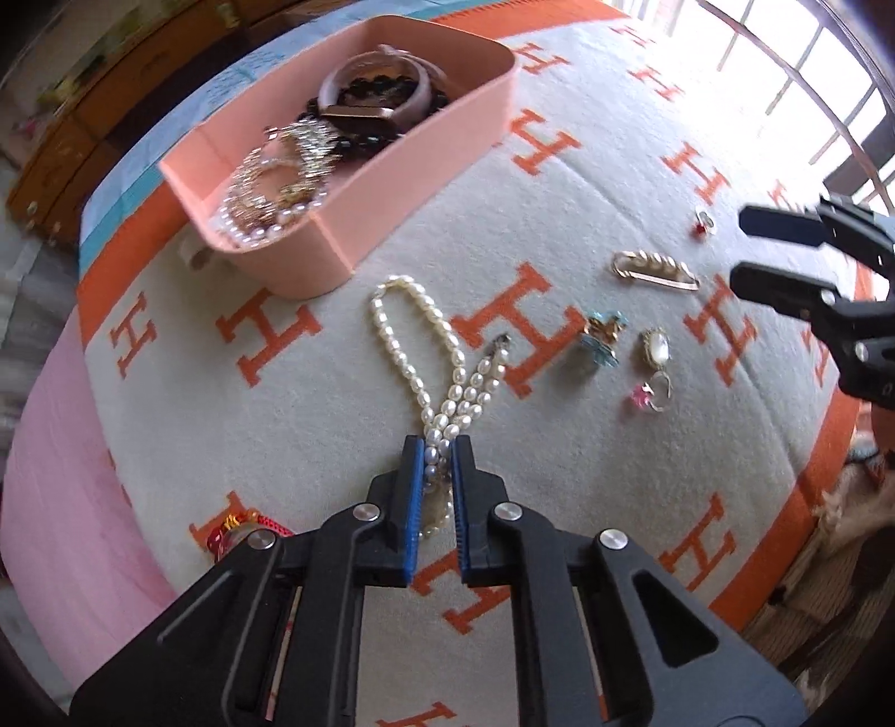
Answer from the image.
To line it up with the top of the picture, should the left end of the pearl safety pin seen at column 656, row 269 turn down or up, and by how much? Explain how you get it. Ends: left column 612, row 259; right column 700, row 281
Result: turn it down by 14°
